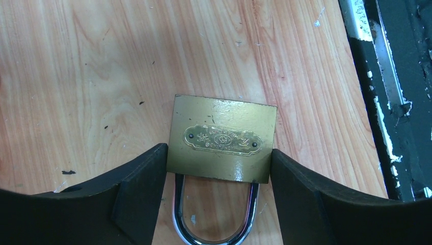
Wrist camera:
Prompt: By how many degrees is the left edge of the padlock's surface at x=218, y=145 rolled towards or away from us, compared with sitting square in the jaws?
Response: 2 degrees towards.

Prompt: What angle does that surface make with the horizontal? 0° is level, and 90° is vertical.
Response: 1 degree.

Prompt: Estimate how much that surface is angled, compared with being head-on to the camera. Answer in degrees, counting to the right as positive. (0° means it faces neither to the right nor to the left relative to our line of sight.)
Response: 1

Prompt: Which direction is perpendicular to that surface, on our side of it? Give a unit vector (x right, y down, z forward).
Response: [0.01, -0.04, -1.00]

